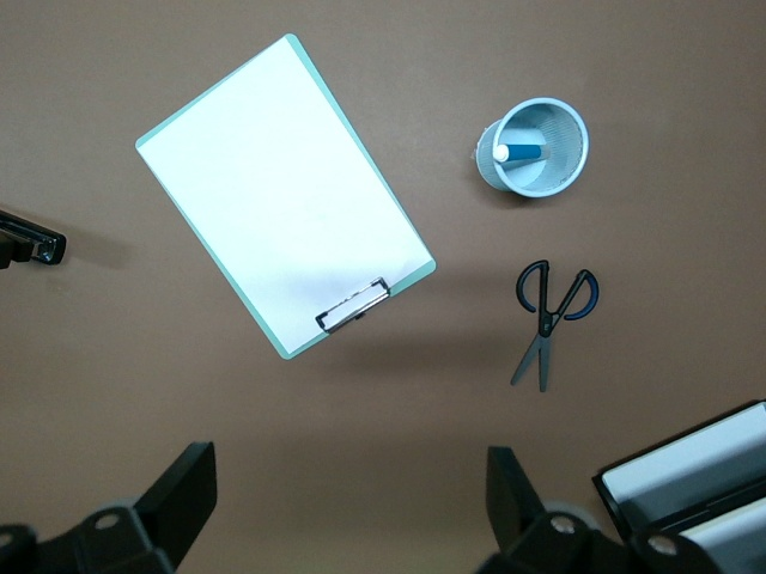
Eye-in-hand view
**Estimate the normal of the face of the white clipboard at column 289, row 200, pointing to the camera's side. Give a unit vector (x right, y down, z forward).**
(-0.02, 0.18, -0.98)

